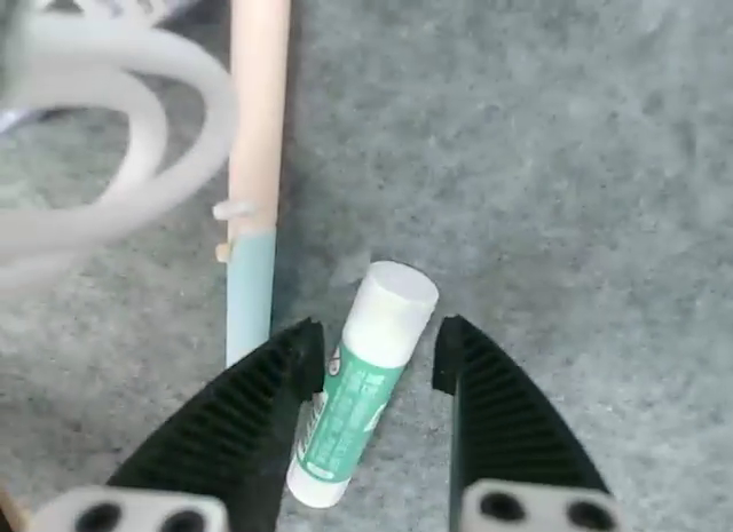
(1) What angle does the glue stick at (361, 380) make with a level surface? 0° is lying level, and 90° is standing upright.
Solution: 2 degrees
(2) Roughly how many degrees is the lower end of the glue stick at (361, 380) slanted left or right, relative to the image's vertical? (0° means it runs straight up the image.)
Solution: 24 degrees left
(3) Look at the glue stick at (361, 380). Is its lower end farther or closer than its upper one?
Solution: Farther
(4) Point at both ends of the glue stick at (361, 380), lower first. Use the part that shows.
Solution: (306, 505) and (410, 266)
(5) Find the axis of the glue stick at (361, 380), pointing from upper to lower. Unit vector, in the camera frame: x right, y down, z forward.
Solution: (-0.34, 0.85, 0.40)
